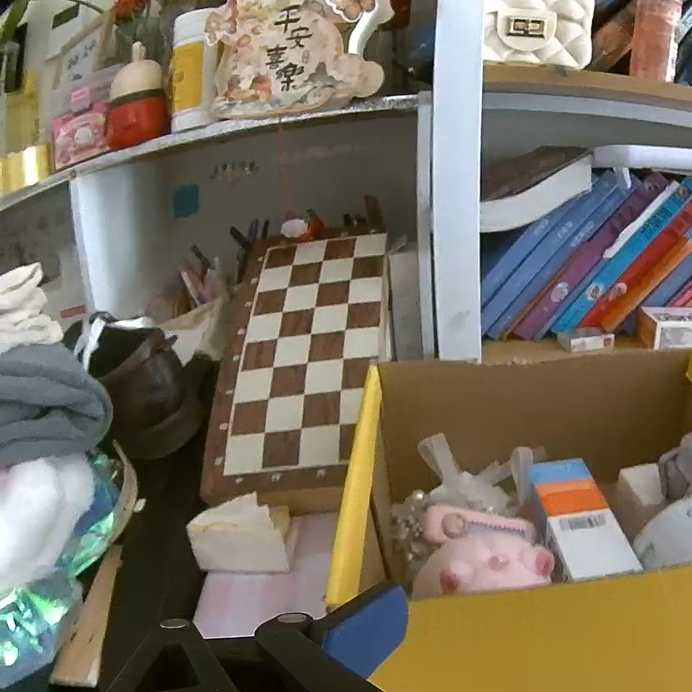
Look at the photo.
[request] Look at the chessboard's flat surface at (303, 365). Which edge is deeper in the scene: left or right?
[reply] the left edge
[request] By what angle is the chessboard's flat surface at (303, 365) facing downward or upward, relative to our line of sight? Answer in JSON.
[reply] {"direction": "up", "degrees": 39}
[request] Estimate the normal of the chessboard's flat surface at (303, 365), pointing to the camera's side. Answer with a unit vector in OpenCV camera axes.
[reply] [-0.19, -0.63, -0.75]
